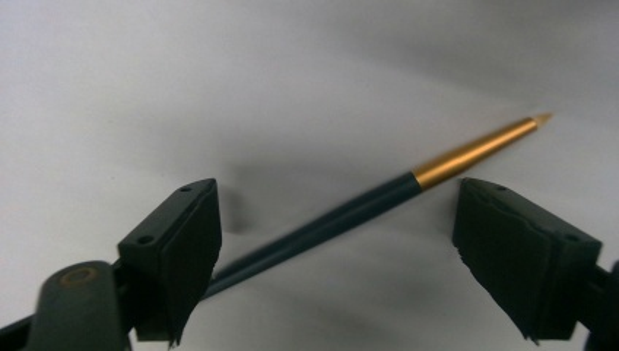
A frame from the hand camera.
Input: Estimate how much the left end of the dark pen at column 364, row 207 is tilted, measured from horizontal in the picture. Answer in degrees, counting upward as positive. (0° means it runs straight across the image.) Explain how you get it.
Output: Ends: left column 200, row 290; right column 549, row 114
Result: -27
